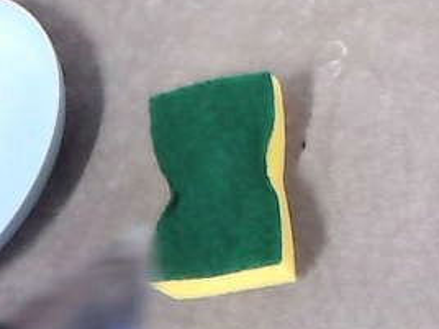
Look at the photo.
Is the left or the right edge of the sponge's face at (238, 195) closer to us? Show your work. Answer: Normal (right, down, forward): x=-0.42, y=-0.29, z=-0.86
Result: the right edge
